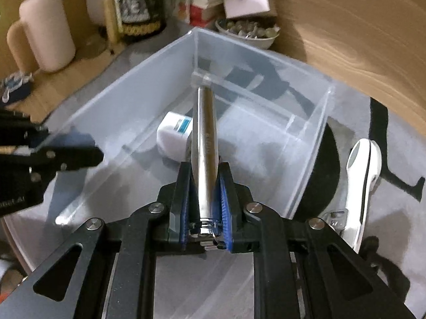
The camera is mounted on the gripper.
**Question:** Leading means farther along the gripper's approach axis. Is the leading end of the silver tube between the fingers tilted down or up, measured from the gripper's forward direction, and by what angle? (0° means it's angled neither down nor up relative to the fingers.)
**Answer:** 33° up.

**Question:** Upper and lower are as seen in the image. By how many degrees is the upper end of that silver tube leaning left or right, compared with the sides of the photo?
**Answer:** 1° left.

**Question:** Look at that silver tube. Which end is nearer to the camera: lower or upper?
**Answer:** The lower end.

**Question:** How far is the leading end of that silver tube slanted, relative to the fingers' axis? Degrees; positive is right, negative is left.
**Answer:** -1

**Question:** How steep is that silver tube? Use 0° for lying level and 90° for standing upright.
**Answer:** 3°.

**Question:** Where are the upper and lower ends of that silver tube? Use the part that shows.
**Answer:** <203, 86> and <207, 235>

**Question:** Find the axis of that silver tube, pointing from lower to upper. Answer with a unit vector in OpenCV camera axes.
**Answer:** [-0.04, -0.86, 0.51]

